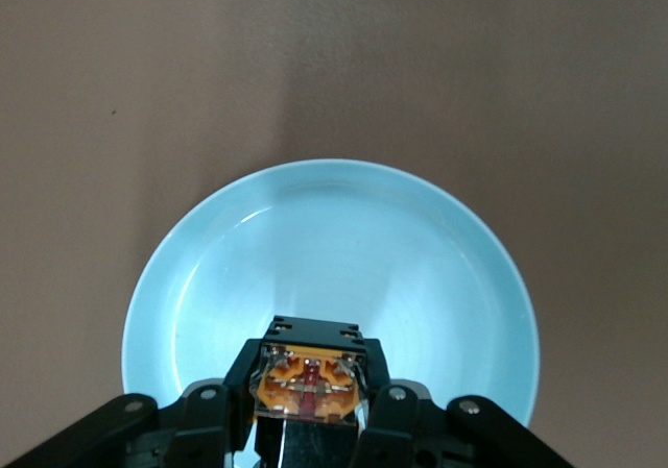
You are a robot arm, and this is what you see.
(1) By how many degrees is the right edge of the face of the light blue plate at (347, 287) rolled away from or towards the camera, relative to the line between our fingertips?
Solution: 1 degree away
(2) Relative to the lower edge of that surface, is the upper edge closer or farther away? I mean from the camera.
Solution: closer
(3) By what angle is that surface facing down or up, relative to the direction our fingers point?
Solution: 1 degree down
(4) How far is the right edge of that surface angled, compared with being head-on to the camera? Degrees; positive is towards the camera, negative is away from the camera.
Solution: -3
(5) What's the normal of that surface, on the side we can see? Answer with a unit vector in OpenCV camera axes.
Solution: [0.02, 0.13, -0.99]
